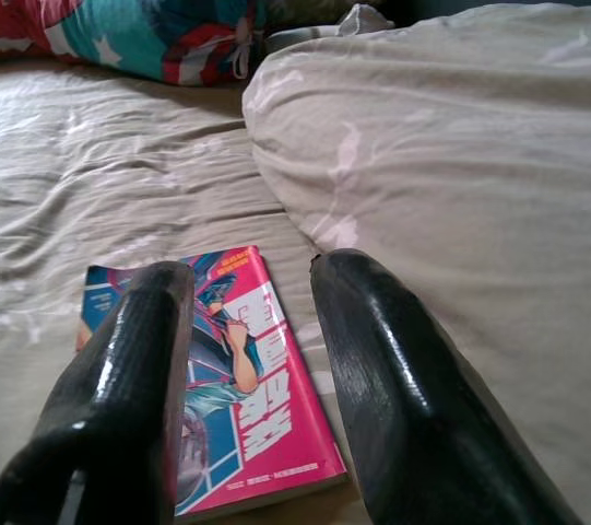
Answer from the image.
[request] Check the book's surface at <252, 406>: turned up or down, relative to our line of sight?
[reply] up
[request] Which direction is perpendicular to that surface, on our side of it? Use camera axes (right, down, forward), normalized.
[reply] [-0.01, -0.78, -0.63]
